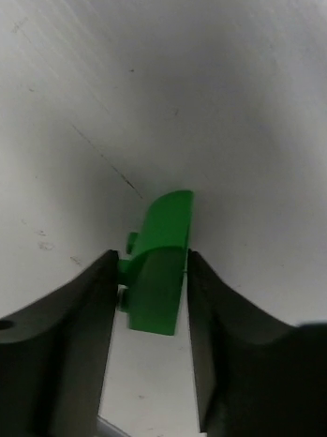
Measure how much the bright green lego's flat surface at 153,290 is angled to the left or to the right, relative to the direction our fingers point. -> 6 degrees left
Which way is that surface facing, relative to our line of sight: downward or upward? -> down
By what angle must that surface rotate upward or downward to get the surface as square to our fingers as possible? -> turn it 22 degrees down
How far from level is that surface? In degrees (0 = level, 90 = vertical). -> 9 degrees
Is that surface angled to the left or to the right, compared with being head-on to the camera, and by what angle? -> 11 degrees left
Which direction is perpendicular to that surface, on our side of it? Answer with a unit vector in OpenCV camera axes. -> x=-0.12, y=0.48, z=-0.87
